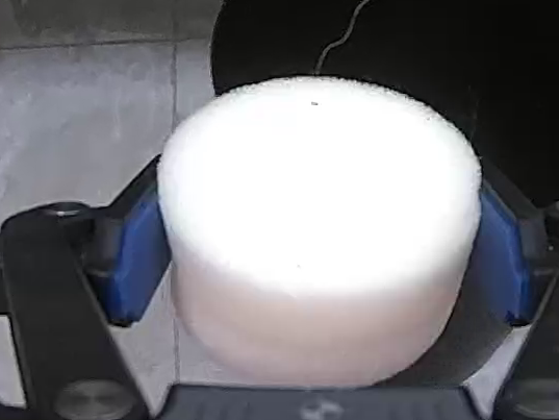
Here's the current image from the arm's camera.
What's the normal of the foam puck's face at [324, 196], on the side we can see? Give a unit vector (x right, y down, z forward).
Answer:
x=-0.02, y=-0.68, z=-0.73
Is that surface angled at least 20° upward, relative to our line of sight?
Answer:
Yes.
